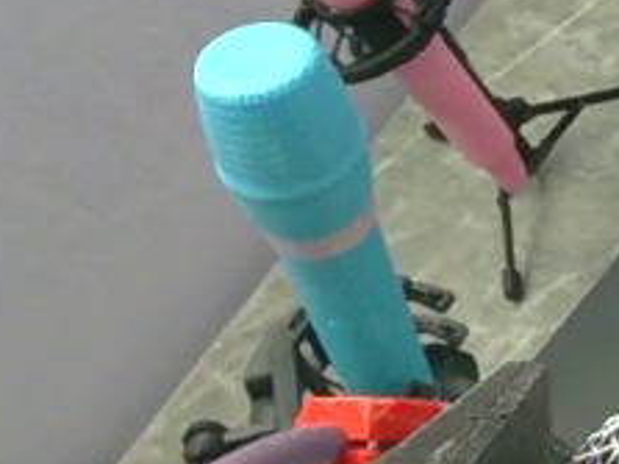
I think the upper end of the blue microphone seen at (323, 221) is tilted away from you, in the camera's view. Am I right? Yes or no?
No.

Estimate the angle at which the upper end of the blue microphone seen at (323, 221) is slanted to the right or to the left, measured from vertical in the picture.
Left by 23°.

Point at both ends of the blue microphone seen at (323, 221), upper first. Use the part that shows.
(240, 27) and (402, 405)

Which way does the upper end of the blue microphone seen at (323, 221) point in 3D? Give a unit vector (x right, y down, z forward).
x=-0.28, y=-0.66, z=-0.70

